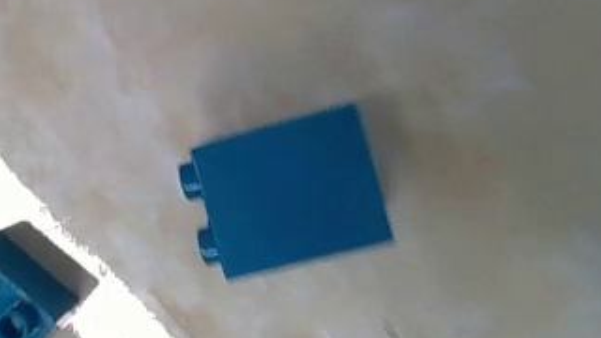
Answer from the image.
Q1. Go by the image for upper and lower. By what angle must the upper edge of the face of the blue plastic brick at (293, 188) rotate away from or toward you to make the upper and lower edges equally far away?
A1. Turn it 8° away from me

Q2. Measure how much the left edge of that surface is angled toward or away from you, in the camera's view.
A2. 3° away from me

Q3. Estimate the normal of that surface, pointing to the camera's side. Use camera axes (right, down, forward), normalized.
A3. [-0.05, 0.11, -0.99]

